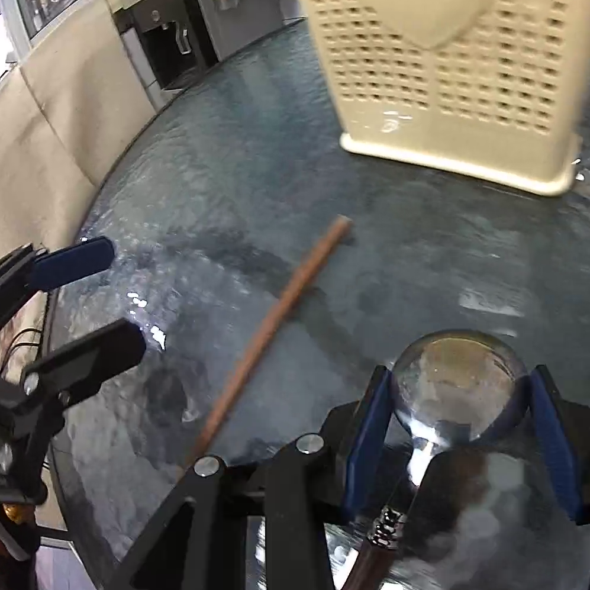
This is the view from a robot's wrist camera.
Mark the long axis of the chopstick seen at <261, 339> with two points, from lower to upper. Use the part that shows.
<191, 469> and <346, 217>

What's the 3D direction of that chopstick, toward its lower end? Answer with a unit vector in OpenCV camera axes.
[-0.56, 0.80, -0.22]

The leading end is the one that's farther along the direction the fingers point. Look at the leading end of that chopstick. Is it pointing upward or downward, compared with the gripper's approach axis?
Upward

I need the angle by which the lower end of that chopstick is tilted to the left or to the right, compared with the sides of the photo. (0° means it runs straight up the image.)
To the left by 32°

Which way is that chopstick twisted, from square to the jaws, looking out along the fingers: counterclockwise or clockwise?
Clockwise

